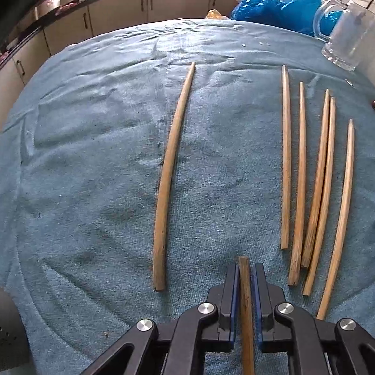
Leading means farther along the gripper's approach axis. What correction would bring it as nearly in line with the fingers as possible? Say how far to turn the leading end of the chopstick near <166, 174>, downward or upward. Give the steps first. Ends: upper <194, 62>; lower <158, 291>
Axis, lower to upper (right, down, forward): [0.08, -0.90, 0.43]
Fingers: [0.27, -0.12, 0.95]
Result: turn it down by 57°
